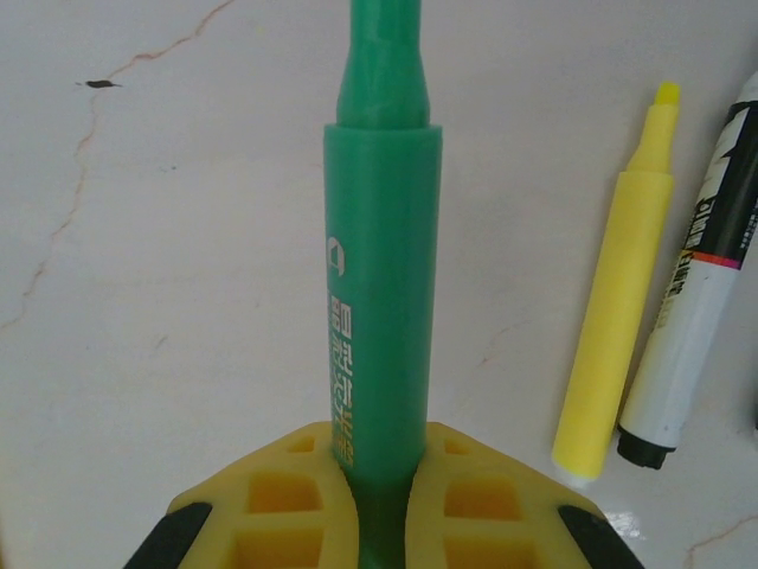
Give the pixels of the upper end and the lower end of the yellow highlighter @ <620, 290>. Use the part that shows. <671, 83> and <571, 482>
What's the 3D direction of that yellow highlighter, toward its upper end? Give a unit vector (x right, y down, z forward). x=0.18, y=-0.98, z=-0.12
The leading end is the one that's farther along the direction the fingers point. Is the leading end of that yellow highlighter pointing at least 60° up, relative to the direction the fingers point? Yep.
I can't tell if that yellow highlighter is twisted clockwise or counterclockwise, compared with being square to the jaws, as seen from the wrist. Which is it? Clockwise.
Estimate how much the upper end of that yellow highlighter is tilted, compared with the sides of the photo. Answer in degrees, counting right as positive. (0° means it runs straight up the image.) 14
